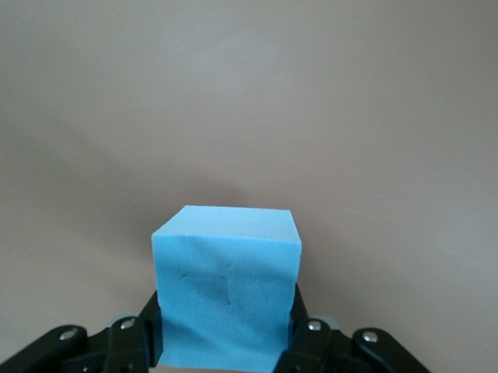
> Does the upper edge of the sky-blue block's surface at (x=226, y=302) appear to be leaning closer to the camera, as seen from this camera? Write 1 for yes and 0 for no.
1
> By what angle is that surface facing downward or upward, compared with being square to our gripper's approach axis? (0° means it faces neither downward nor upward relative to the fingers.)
Downward by 5°.
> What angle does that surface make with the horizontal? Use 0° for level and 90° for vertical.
5°.
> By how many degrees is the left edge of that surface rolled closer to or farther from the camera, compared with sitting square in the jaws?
Farther from the camera by 1°.
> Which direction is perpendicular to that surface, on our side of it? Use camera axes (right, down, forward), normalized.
x=-0.01, y=0.20, z=-0.98
